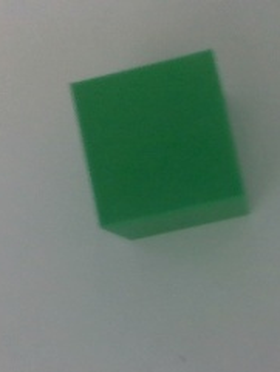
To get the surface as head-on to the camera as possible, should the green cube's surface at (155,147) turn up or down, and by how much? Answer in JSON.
{"turn": "down", "degrees": 11}
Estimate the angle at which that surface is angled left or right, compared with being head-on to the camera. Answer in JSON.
{"direction": "left", "degrees": 9}
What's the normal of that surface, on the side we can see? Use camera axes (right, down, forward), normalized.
x=-0.17, y=-0.13, z=-0.98
